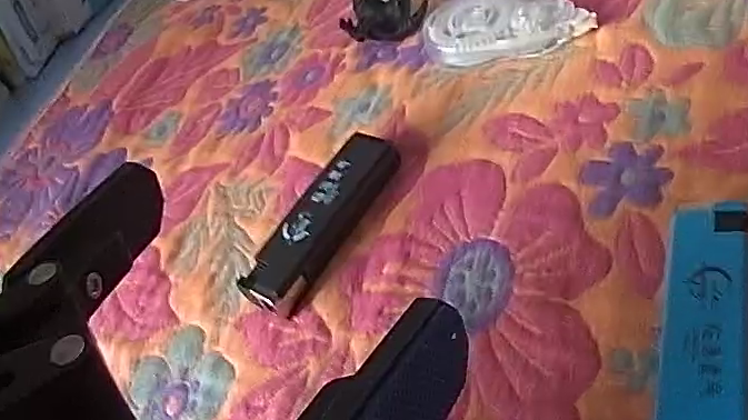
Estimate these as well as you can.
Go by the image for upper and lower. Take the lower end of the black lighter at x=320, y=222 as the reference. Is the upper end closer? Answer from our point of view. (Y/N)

N

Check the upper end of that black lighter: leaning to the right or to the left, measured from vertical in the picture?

right

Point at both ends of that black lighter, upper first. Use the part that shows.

x=386, y=137 and x=258, y=309

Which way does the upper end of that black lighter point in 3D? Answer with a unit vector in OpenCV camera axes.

x=0.56, y=-0.72, z=0.40

